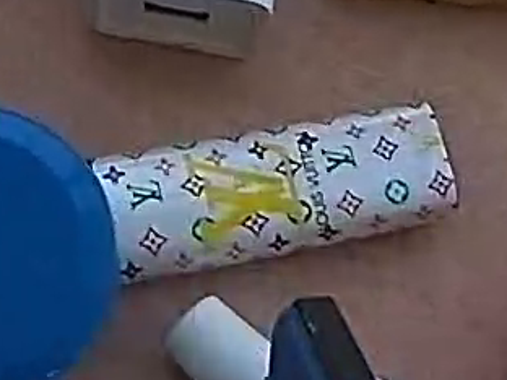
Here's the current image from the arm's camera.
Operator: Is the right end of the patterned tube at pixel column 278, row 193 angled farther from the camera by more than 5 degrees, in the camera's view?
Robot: yep
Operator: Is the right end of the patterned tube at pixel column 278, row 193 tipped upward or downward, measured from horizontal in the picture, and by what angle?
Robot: 12 degrees up
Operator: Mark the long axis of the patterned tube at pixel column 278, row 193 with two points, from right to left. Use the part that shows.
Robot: column 451, row 155 and column 104, row 227
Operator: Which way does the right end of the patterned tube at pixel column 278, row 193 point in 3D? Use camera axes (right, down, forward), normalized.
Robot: x=0.96, y=-0.19, z=0.21
